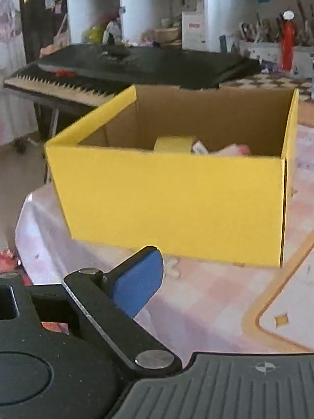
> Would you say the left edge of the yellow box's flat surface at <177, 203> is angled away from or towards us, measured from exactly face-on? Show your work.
Normal (right, down, forward): [-0.36, 0.57, -0.74]
Result: Away from us
